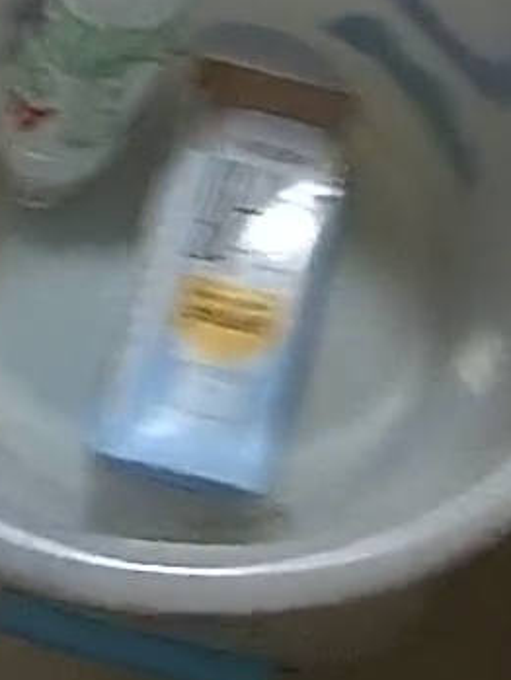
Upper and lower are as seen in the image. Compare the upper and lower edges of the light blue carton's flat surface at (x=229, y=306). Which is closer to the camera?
lower

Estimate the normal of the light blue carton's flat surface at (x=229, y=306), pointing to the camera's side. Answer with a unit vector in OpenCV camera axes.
[0.10, -0.20, -0.97]

